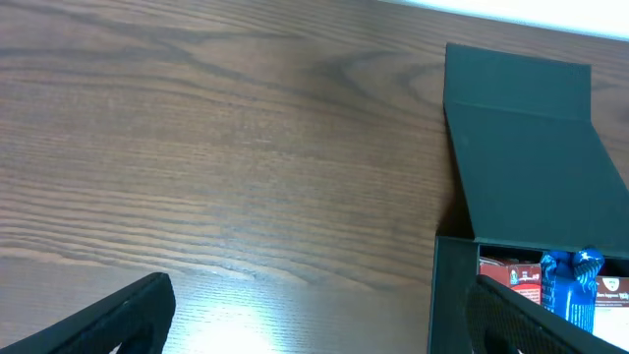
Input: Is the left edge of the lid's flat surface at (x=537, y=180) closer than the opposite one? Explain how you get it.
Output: Normal (right, down, forward): [0.13, -0.54, -0.83]
Result: yes
